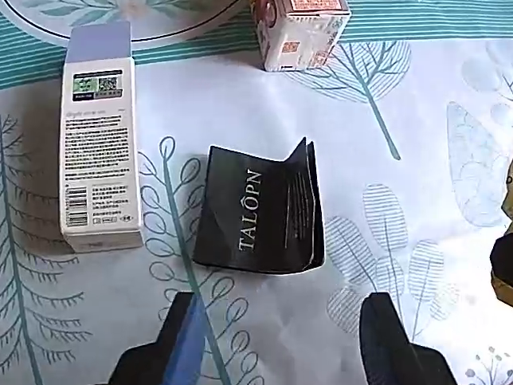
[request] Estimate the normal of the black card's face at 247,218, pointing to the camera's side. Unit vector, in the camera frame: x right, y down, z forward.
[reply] [0.10, -0.35, -0.93]
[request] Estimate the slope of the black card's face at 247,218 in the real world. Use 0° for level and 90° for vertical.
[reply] 5 degrees
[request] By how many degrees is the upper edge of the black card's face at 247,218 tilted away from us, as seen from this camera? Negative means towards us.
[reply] 18
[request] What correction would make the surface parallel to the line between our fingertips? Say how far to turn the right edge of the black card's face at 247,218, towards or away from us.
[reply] turn it towards us by 7 degrees
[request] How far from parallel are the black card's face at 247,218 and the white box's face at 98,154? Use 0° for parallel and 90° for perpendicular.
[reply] 4 degrees
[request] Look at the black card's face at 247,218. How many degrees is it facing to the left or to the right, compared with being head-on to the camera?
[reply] right by 5 degrees
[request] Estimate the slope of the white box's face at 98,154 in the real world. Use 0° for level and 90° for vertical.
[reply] 3 degrees
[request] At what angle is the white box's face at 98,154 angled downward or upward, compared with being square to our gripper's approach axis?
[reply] up by 36 degrees
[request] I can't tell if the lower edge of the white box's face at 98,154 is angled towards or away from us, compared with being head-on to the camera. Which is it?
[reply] towards
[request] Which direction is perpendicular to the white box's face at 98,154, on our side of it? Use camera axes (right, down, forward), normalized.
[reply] [0.16, -0.33, -0.93]
